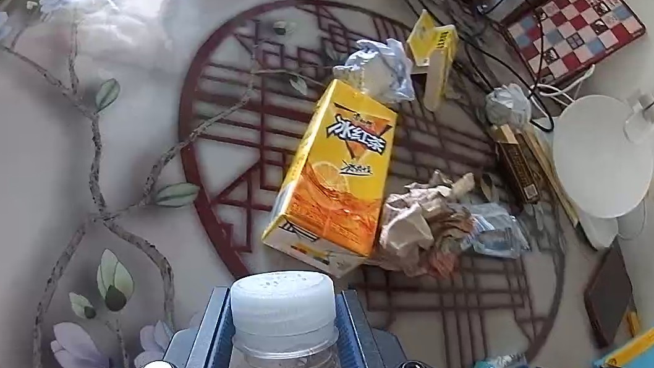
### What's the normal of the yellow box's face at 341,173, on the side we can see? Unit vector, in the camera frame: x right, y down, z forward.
[0.42, -0.50, -0.76]

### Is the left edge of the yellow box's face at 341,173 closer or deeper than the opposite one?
closer

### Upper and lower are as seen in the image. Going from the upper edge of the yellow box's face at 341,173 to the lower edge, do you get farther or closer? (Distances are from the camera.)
closer

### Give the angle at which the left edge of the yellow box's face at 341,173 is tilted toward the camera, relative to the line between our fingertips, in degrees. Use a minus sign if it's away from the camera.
18

